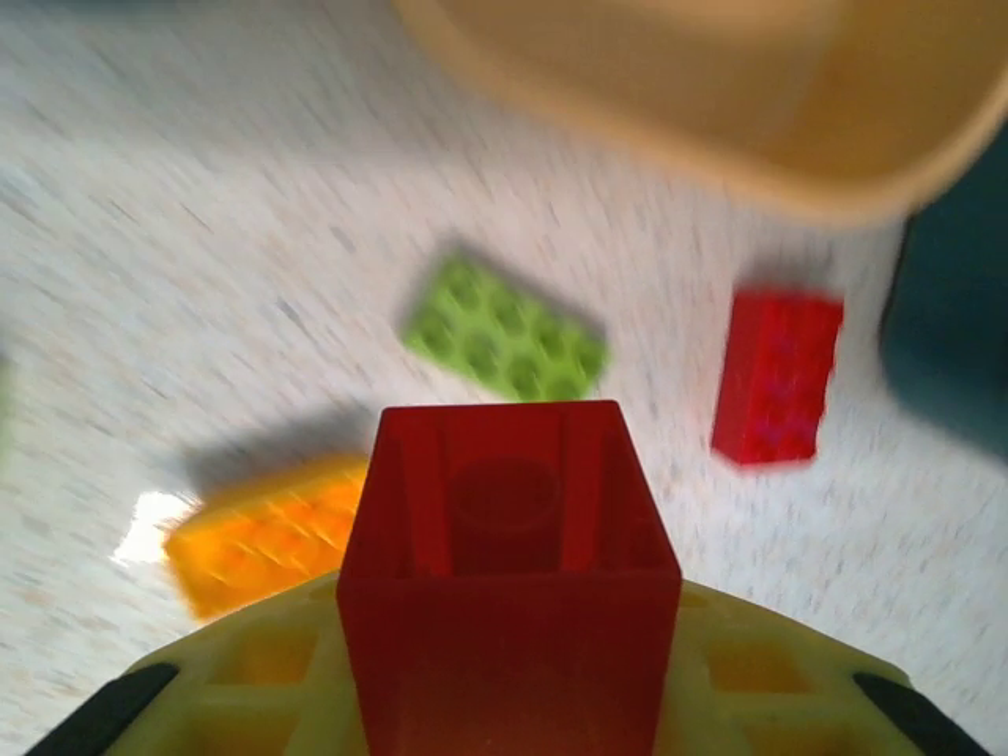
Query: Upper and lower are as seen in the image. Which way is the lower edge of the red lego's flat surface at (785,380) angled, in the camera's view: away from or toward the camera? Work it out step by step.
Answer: Normal (right, down, forward): [0.12, 0.26, -0.96]
Result: away
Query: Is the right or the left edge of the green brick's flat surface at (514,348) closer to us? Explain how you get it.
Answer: Normal (right, down, forward): [0.25, 0.26, -0.93]
Result: left
